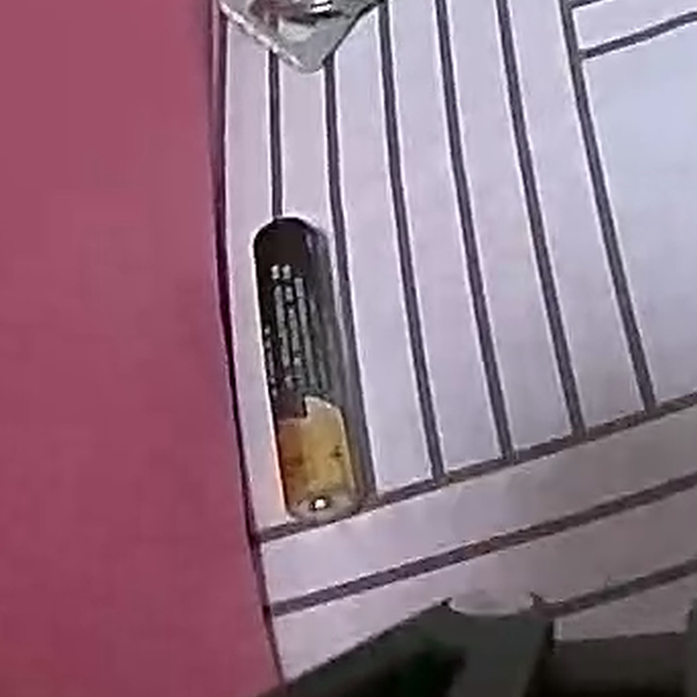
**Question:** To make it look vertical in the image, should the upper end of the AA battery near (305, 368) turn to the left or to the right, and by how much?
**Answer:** Turn it 7° to the right.

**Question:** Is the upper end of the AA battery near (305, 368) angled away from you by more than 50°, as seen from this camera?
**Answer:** No.

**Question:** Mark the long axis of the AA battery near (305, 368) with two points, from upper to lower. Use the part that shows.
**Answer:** (288, 215) and (328, 520)

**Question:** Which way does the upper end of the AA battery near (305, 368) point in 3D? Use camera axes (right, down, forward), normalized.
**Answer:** x=-0.12, y=-0.84, z=0.52

